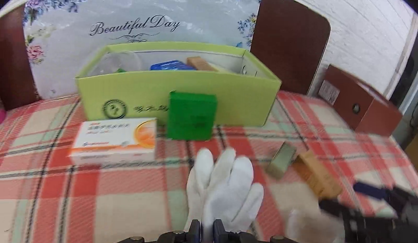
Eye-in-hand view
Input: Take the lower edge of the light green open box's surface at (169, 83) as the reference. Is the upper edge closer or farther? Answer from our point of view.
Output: Closer
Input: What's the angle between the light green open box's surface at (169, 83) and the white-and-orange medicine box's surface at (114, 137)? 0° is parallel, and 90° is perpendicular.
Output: 88°
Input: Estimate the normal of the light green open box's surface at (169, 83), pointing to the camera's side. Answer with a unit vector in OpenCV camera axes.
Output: [0.17, 0.62, -0.76]
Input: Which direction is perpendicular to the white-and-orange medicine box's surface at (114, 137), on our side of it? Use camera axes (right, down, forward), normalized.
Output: [0.18, -0.76, -0.62]
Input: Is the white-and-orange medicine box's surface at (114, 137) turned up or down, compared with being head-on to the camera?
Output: Up
